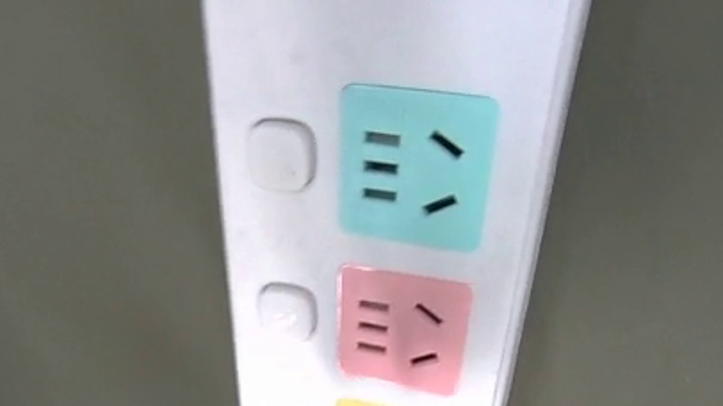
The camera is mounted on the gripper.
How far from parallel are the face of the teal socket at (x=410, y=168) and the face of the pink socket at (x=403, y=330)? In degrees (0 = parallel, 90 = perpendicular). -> 1 degree
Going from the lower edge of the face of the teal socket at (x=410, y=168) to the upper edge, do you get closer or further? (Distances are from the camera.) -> closer
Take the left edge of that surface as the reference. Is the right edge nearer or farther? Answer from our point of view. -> nearer
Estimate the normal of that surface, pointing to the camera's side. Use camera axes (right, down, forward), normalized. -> [-0.29, 0.36, -0.89]
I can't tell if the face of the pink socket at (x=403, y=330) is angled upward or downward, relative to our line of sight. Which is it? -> down
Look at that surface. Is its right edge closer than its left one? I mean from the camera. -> yes
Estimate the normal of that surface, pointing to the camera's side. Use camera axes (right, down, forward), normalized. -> [-0.28, 0.34, -0.90]
